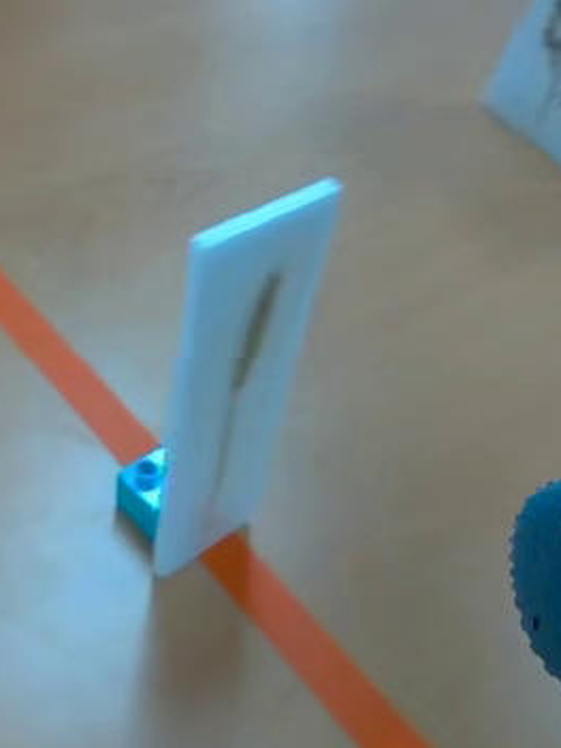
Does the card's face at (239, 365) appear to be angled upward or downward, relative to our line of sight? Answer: down
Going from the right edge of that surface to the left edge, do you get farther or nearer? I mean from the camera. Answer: nearer
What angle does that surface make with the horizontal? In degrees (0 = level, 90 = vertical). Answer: 86 deg
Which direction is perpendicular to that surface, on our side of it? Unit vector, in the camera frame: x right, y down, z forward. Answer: [0.70, 0.58, -0.43]
